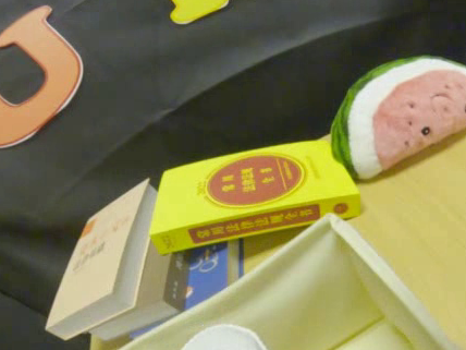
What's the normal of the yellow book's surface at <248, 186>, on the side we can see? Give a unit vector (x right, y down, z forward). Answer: [-0.22, -0.81, -0.54]
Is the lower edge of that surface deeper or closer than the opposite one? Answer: Closer
